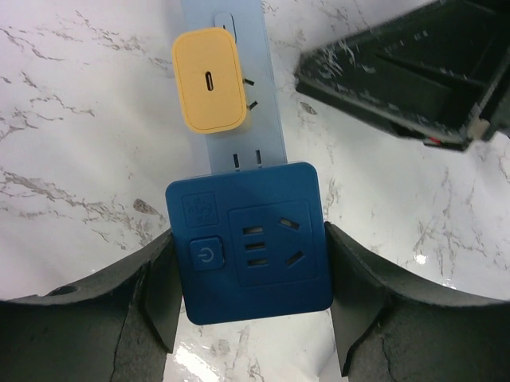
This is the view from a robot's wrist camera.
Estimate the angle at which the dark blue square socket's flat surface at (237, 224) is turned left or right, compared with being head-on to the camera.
Left by 4 degrees.

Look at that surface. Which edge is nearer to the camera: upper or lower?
Upper.

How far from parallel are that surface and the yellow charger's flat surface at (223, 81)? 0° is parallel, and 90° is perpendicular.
1 degree.

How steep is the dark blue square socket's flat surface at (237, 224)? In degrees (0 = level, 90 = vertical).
18 degrees.

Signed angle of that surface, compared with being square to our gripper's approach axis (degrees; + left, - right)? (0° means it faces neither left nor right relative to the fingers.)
-1

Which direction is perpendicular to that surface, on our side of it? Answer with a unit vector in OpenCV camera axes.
[-0.01, 0.09, -1.00]

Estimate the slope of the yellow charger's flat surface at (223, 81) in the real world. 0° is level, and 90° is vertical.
17 degrees.

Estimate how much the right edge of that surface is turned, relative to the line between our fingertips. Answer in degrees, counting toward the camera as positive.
-1

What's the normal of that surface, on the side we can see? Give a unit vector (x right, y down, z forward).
[0.00, 0.10, -1.00]

